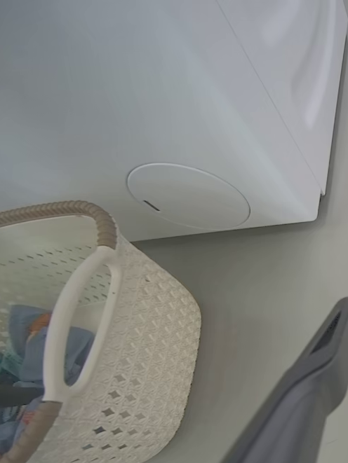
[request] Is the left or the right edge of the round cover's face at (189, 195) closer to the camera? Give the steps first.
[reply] Normal (right, down, forward): (-0.25, 0.86, -0.44)
Result: the right edge
